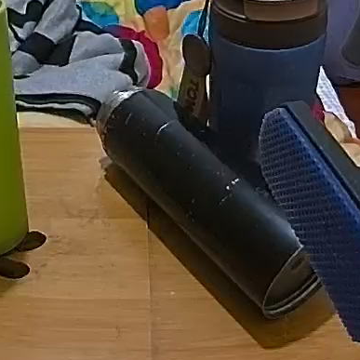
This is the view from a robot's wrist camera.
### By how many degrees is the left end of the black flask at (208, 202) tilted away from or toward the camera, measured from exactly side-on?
Away from the camera by 40°

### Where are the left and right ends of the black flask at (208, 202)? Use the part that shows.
(106, 103) and (308, 299)

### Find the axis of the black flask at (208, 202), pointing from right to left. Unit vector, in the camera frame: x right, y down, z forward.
[-0.53, -0.53, 0.66]

